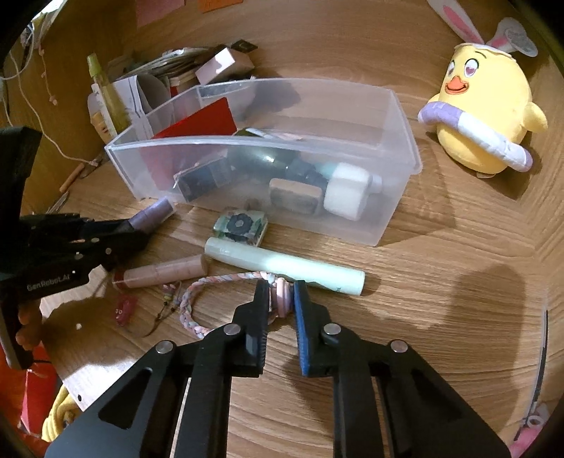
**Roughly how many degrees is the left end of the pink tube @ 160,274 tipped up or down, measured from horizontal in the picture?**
down by 12°

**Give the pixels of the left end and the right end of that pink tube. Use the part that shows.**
113,283 and 207,264

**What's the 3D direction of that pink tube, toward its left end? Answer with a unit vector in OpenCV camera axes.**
(-0.97, 0.22, -0.09)

